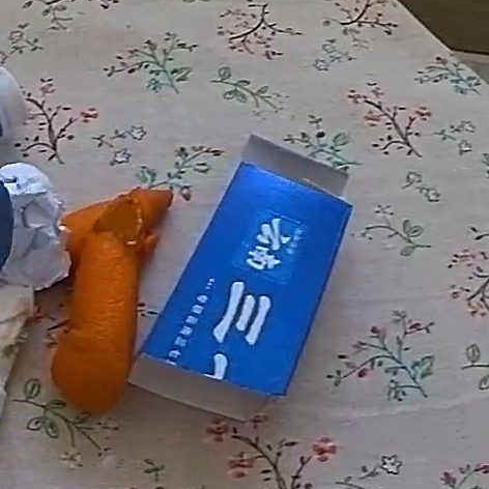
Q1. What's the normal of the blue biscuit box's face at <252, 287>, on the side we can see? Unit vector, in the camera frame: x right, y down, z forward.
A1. (0.13, -0.49, -0.86)

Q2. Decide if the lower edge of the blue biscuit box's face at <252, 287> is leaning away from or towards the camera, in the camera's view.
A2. towards

